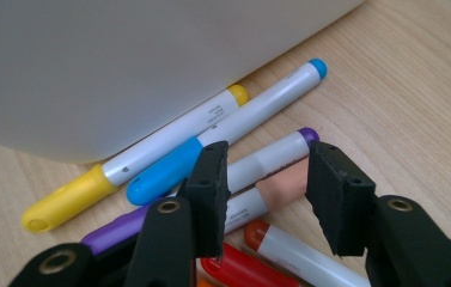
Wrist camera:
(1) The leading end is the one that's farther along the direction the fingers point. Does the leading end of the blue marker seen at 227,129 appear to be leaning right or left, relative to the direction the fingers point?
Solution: Right.
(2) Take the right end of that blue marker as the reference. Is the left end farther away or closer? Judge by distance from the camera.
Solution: Closer.
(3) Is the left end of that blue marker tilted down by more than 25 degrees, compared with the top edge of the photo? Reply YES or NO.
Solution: YES
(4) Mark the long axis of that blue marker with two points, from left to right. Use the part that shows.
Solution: 127,197 and 324,64
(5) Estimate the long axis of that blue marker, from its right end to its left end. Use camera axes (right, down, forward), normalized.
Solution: [-0.82, 0.56, -0.13]
